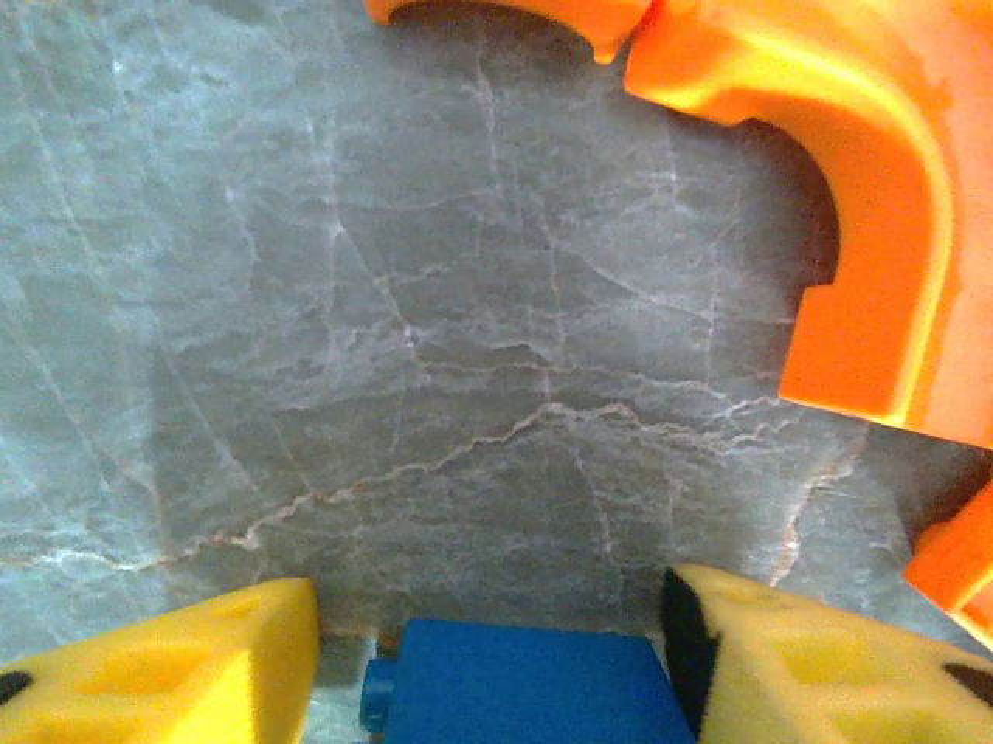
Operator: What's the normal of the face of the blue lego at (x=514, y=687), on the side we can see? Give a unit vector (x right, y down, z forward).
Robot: [0.10, -0.96, -0.26]
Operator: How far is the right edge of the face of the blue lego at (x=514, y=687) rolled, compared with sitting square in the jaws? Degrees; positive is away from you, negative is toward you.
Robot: 7
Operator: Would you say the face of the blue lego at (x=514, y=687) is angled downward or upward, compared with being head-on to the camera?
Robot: Up.
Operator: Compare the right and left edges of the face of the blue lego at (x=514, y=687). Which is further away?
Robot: Right.
